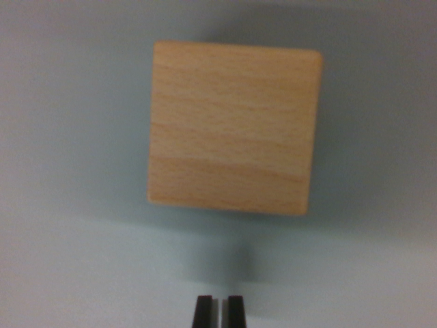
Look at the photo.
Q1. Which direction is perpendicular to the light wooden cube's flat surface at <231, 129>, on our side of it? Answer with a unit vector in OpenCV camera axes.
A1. x=-0.06, y=0.11, z=-0.99

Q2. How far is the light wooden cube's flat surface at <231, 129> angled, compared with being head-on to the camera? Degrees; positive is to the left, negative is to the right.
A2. 2

